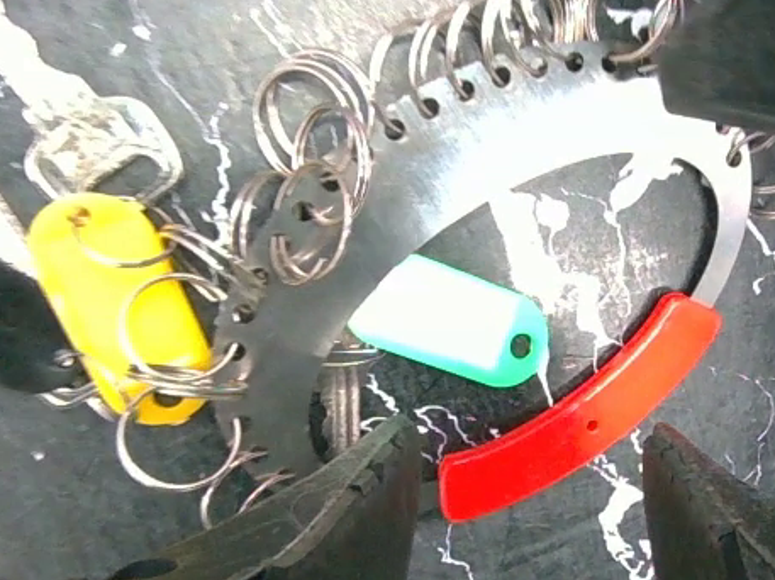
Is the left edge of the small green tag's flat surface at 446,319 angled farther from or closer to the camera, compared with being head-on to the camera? closer to the camera
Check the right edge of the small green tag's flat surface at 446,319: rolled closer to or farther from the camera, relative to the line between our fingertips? farther from the camera
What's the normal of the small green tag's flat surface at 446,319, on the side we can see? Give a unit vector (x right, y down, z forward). x=0.16, y=0.02, z=-0.99
